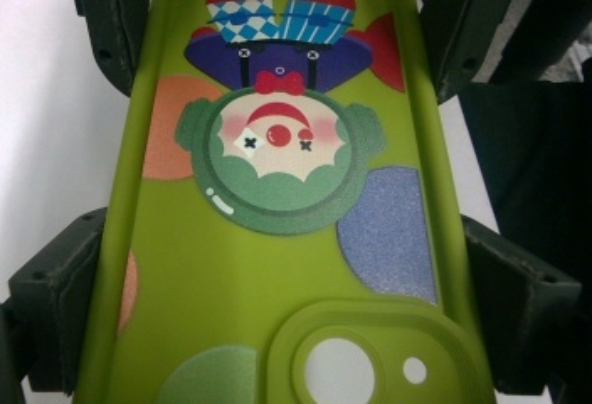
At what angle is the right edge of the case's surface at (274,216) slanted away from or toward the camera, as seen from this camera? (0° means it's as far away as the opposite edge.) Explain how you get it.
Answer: Normal (right, down, forward): x=0.11, y=-0.40, z=-0.91
Result: 4° away
